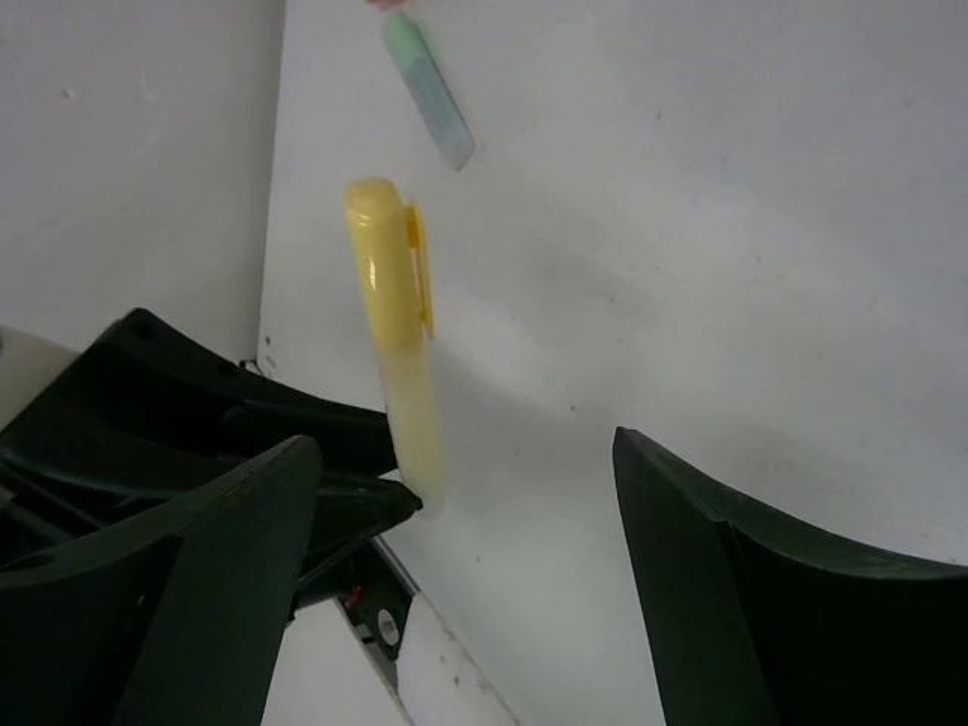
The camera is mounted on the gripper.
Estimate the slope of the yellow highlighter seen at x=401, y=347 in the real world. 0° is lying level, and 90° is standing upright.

20 degrees

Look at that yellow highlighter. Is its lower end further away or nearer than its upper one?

further away

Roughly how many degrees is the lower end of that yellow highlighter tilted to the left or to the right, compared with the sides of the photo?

right by 9 degrees

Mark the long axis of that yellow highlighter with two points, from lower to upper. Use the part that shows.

x=427, y=513 and x=375, y=177

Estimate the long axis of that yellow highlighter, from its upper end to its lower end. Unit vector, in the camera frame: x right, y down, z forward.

[0.04, 0.79, 0.61]

